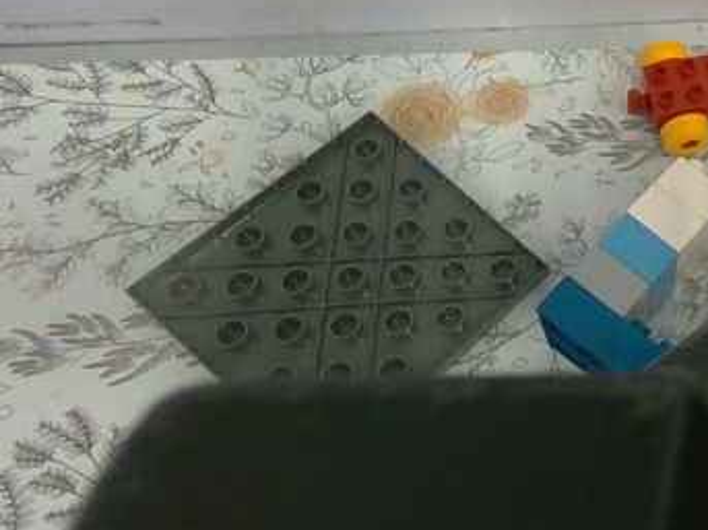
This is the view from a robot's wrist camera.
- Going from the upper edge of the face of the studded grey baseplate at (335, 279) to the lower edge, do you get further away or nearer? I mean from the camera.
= Nearer
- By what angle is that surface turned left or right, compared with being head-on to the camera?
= 16° left
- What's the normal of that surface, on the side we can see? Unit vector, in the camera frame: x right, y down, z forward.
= (-0.25, -0.30, -0.92)
